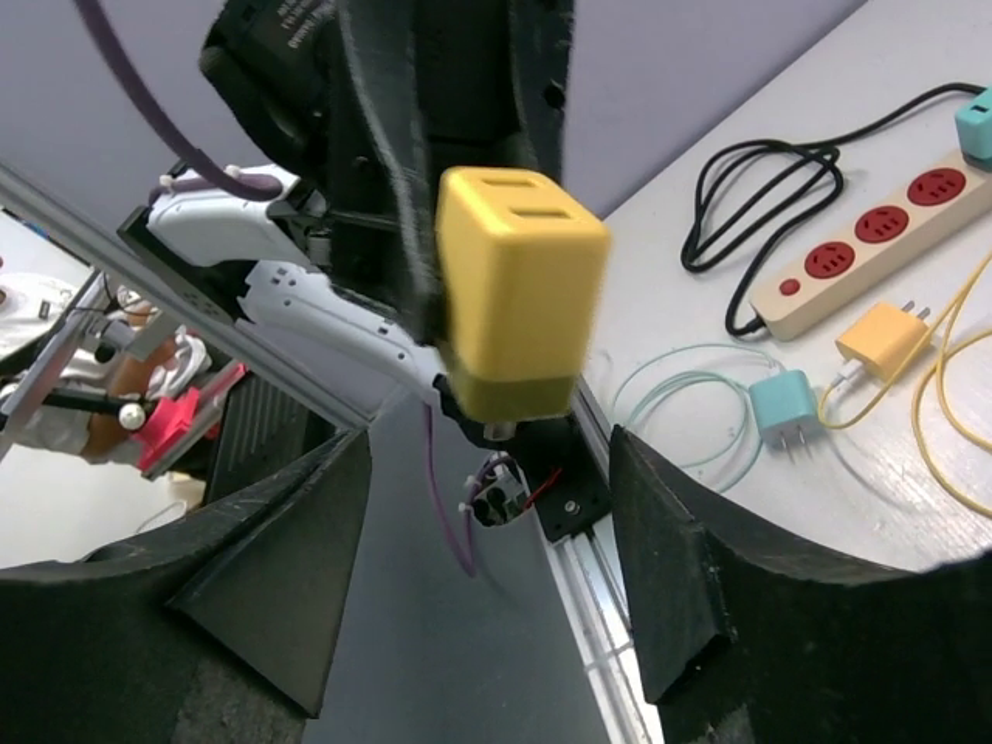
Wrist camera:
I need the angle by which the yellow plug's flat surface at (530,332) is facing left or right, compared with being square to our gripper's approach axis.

Right by 14 deg

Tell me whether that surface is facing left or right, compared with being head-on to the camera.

Right

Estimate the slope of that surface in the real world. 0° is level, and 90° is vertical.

88 deg

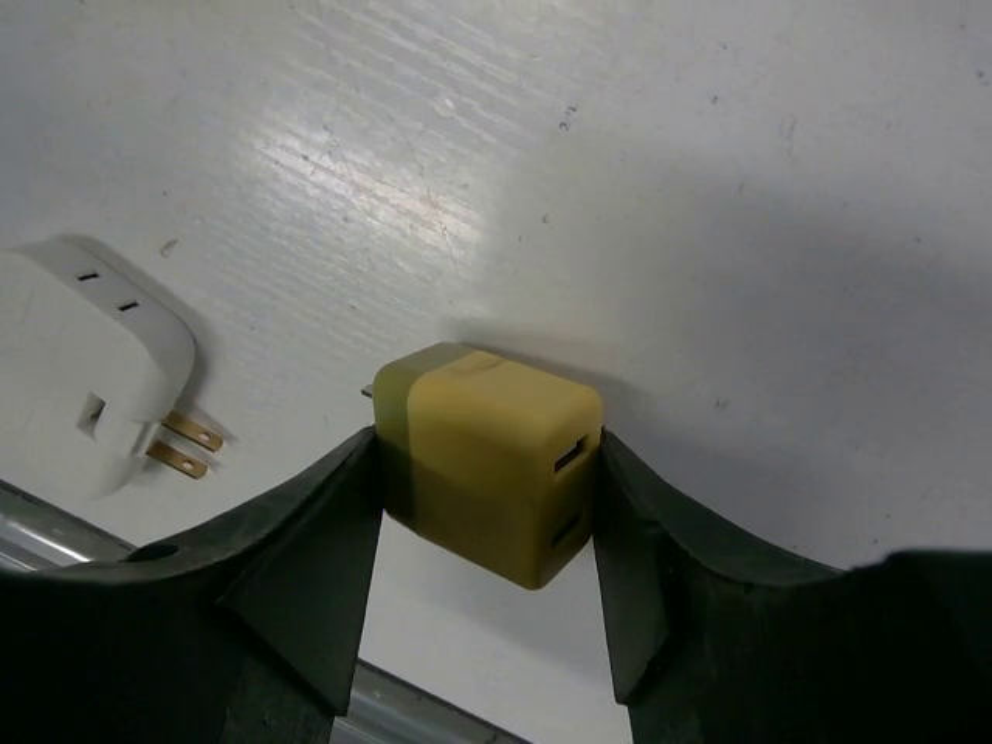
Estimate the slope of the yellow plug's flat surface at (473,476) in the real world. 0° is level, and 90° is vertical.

21 deg

